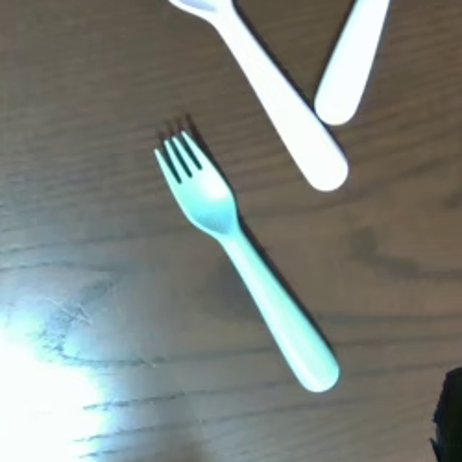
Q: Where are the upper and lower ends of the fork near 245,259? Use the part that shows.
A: 166,140 and 330,387
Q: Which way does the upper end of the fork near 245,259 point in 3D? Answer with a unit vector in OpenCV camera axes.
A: [-0.52, -0.80, -0.29]
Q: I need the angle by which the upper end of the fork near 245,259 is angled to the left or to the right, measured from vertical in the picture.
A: left by 34 degrees
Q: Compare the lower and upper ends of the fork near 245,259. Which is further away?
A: lower
